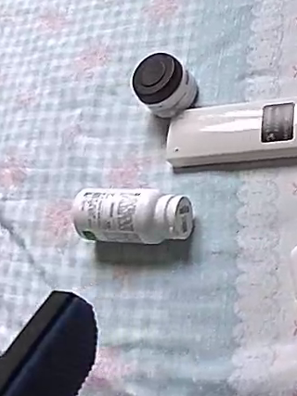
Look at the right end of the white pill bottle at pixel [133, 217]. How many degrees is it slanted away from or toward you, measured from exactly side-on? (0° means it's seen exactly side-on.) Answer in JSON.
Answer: {"direction": "toward", "degrees": 24}
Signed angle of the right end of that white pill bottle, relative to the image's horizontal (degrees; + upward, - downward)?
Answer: -2
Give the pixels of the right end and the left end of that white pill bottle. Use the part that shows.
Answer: [194, 219] and [71, 214]
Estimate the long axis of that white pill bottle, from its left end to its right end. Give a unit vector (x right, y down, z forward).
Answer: [0.93, 0.02, -0.38]
